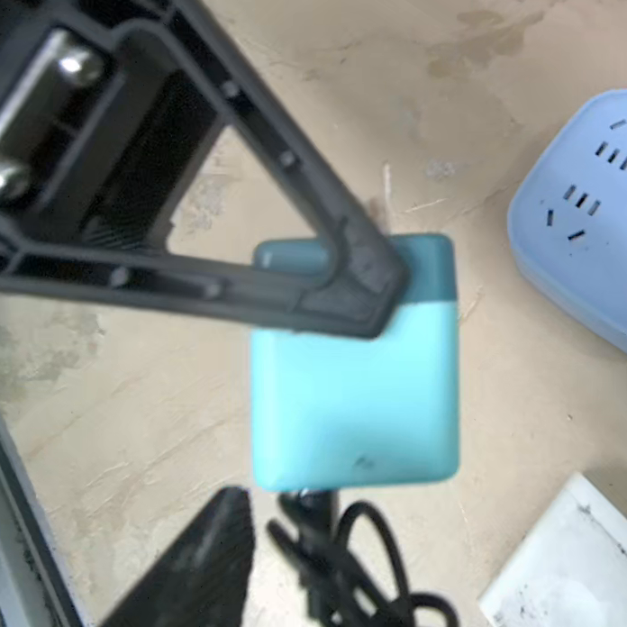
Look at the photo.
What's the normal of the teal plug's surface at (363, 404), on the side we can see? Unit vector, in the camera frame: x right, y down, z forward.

[-0.15, 0.09, -0.98]

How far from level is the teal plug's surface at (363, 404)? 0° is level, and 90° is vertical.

27 degrees

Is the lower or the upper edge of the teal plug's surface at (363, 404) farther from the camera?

Lower

